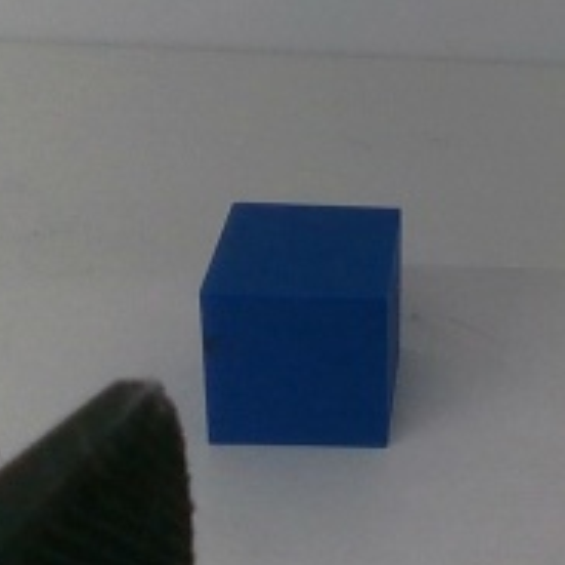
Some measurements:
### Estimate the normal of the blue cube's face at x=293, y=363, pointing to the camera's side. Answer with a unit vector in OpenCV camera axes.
[-0.12, 0.55, -0.82]

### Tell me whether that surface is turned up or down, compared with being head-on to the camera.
down

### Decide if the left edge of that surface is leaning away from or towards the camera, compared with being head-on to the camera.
away

